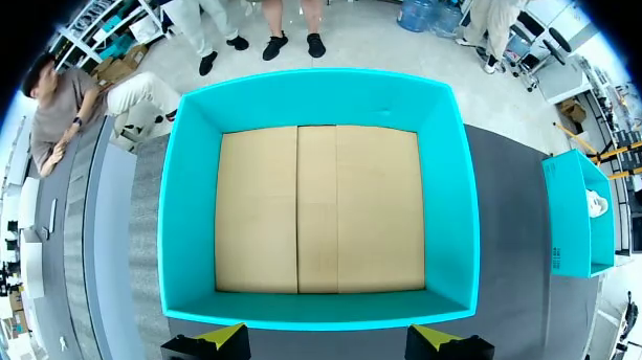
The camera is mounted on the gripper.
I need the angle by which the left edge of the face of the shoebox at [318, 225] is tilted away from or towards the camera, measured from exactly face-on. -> away by 2 deg
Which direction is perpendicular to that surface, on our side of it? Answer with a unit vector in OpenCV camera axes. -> x=-0.02, y=-0.29, z=-0.96
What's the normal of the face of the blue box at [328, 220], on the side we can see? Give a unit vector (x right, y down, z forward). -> x=-0.02, y=-0.29, z=-0.96
